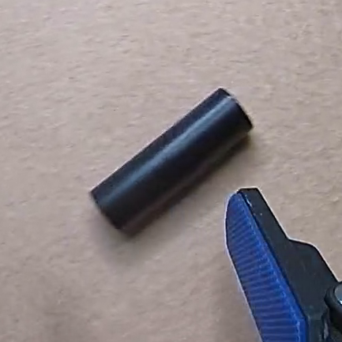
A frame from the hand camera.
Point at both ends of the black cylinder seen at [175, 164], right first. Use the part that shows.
[243, 108] and [106, 218]

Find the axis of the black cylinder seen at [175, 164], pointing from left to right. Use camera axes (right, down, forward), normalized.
x=0.78, y=-0.63, z=-0.02

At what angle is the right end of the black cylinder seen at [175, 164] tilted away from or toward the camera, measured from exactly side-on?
0°

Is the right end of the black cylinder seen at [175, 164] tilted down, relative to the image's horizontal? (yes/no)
no

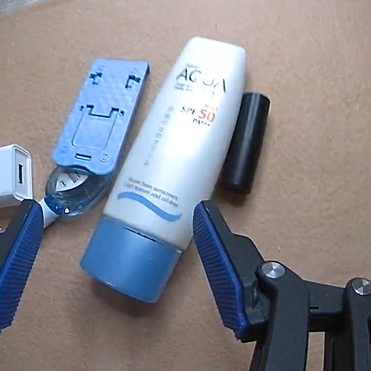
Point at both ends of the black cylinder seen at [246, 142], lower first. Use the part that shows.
[231, 192] and [259, 92]

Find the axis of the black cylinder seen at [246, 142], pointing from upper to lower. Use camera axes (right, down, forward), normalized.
x=-0.33, y=0.93, z=-0.16

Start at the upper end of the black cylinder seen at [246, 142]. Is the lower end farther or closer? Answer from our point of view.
closer

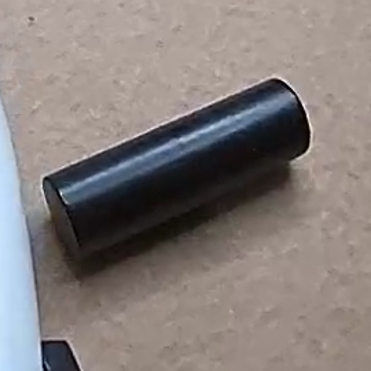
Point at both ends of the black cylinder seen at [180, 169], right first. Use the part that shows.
[302, 104] and [56, 230]

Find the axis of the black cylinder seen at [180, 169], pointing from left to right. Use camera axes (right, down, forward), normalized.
x=0.85, y=-0.42, z=0.33

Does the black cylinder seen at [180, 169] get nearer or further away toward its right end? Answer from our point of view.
further away

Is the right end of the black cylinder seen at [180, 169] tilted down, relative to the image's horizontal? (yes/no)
no

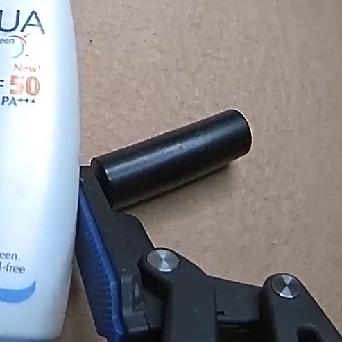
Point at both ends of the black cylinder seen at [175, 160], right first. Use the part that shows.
[249, 126] and [99, 190]

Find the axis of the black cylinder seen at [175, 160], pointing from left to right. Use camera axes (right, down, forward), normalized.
x=0.84, y=-0.33, z=0.43

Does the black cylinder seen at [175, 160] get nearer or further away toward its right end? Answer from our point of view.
further away

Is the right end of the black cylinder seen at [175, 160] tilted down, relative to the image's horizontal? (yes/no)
no

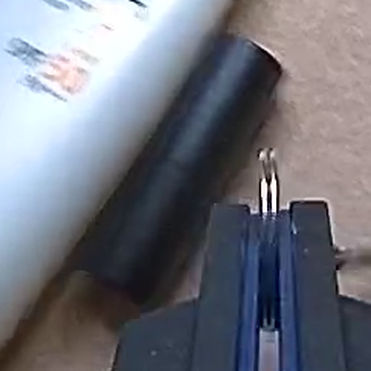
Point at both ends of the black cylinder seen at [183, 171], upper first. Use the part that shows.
[259, 45] and [108, 296]

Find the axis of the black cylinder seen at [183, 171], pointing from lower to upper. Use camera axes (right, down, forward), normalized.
x=0.50, y=-0.84, z=0.19

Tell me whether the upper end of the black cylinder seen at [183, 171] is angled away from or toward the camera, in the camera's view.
away from the camera

